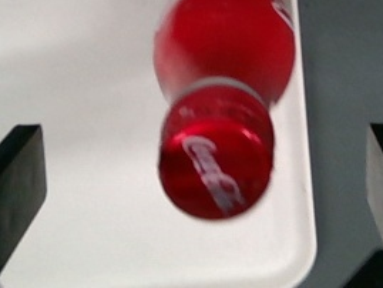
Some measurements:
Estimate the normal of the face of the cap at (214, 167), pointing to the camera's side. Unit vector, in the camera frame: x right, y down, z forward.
(-0.13, 0.41, -0.90)

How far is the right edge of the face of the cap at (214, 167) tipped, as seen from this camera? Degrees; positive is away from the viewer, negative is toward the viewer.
-6

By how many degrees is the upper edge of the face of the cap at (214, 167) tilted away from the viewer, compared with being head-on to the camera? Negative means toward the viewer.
-26

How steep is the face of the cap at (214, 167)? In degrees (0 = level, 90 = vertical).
7°

